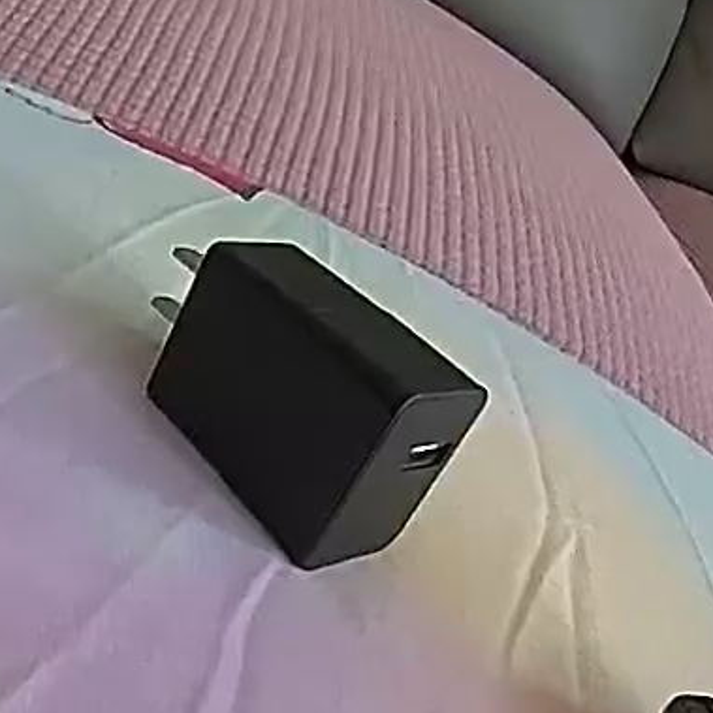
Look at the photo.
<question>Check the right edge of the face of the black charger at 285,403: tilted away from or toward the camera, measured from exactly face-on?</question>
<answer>toward</answer>
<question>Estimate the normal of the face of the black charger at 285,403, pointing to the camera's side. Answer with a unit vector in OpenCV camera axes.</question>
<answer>x=-0.57, y=-0.01, z=-0.82</answer>
